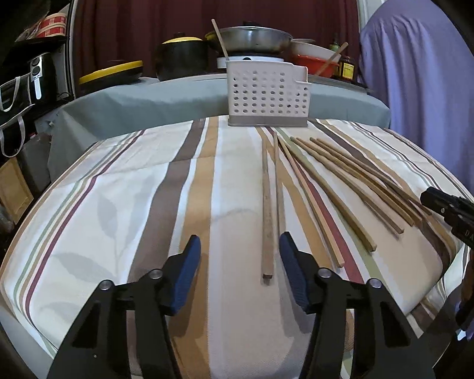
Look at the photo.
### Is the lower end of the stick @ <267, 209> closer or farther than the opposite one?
Closer

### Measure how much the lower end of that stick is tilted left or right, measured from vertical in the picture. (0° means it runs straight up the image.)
2° right

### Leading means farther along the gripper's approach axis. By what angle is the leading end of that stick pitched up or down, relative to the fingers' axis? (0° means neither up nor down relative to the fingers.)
23° up

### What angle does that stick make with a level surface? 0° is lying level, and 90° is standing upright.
0°

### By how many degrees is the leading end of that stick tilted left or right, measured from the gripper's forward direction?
6° right

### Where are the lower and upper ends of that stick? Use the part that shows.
<268, 278> and <263, 140>

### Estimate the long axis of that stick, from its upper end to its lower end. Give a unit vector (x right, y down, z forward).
(-0.10, 0.60, -0.79)

